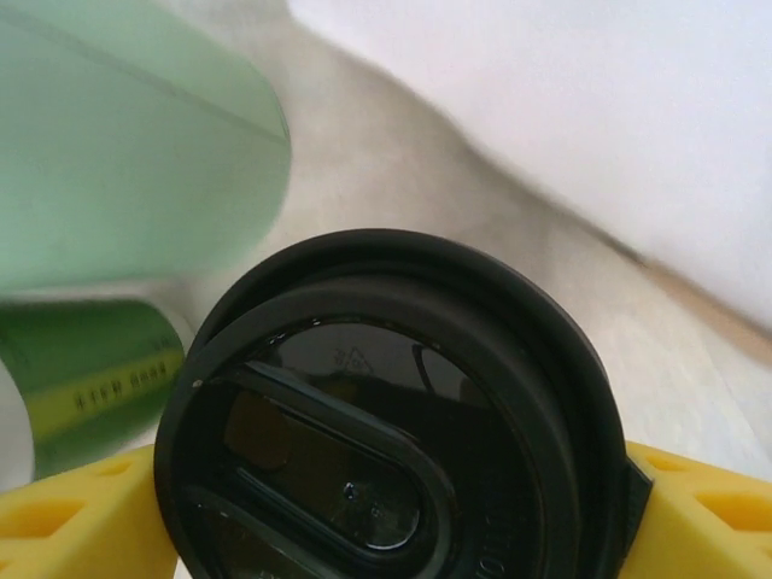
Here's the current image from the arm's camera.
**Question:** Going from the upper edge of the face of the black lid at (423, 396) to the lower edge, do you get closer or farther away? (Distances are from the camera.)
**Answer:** farther away

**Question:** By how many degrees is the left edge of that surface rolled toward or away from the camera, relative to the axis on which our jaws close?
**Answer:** 18° away from the camera

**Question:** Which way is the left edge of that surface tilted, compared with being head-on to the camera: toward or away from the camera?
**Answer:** away from the camera

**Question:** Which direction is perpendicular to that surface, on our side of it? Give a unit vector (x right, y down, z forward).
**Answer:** [-0.31, 0.10, -0.94]

